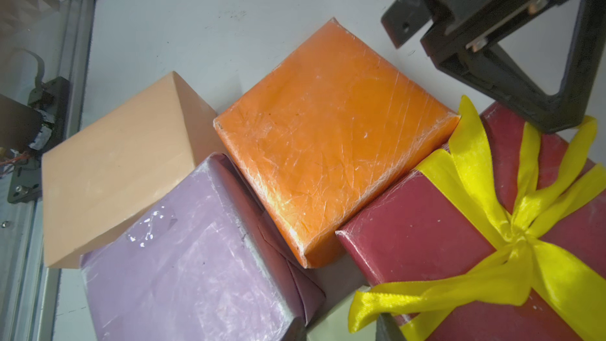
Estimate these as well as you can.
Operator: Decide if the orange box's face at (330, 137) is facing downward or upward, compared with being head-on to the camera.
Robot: Up.
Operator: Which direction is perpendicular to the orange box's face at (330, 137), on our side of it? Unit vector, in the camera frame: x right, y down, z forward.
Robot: (-0.26, -0.40, -0.88)
